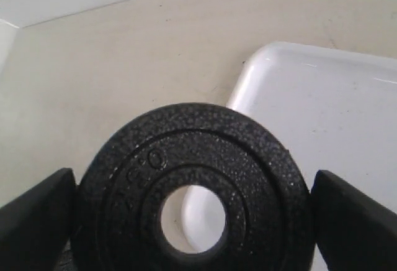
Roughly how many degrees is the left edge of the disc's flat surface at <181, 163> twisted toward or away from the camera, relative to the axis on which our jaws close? Away from the camera by 2°.
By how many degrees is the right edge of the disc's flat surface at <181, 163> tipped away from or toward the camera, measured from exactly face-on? Toward the camera by 4°.
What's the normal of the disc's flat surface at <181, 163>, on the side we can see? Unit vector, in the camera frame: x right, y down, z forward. (-0.01, -0.12, -0.99)
